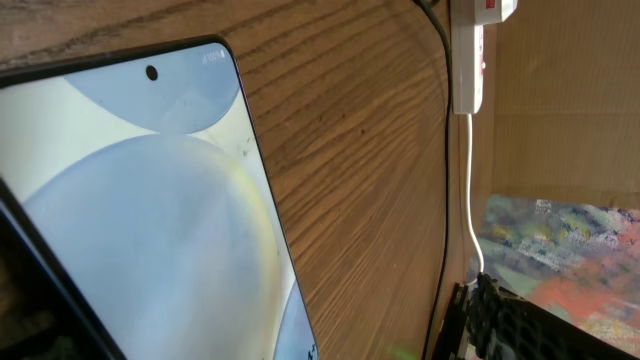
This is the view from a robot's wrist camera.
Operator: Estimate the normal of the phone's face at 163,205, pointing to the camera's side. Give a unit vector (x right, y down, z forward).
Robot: x=0.85, y=0.06, z=-0.52
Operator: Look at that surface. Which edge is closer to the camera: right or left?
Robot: Left.
